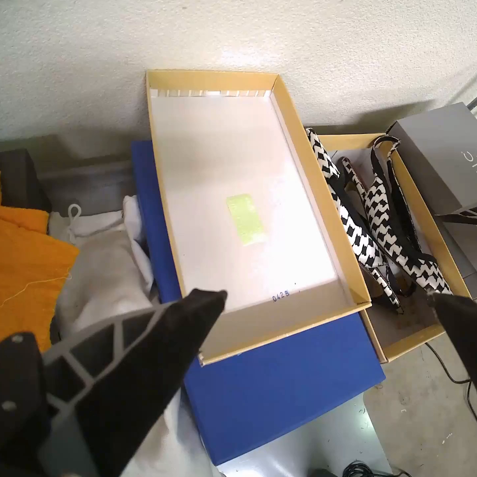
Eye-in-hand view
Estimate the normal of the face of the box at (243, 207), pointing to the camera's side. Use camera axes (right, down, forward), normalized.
(0.13, -0.37, -0.92)
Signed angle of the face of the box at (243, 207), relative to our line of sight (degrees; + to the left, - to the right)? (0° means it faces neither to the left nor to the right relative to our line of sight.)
-9
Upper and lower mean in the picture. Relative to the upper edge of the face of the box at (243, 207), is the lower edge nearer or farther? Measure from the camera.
nearer
